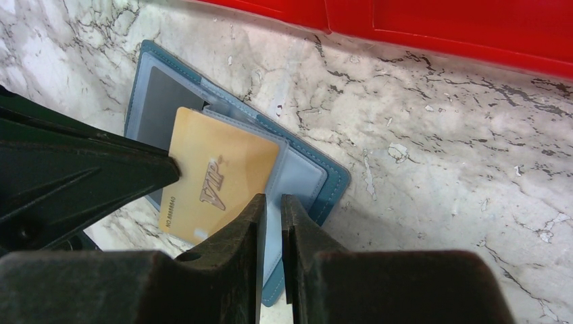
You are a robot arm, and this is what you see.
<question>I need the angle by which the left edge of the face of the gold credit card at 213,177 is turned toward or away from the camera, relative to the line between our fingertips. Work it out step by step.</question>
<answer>Normal (right, down, forward): [-0.27, 0.28, -0.92]
Line between the fingertips: [1.00, -0.01, 0.00]
Result: 16 degrees away from the camera</answer>
